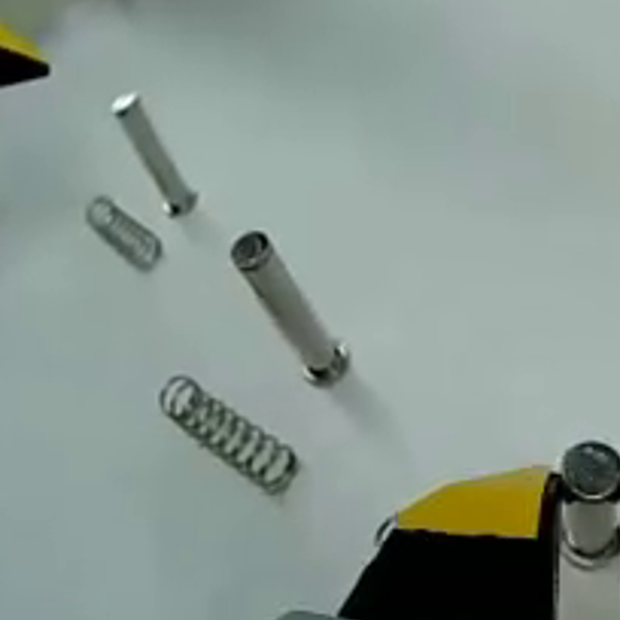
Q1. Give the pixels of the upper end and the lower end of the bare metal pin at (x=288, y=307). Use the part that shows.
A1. (x=242, y=235) and (x=338, y=378)

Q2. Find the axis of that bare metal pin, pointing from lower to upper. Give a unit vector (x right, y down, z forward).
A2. x=-0.38, y=-0.58, z=-0.72

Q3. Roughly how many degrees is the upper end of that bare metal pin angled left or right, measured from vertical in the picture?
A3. left by 34°

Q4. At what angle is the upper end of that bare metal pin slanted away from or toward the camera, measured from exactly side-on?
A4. toward by 46°

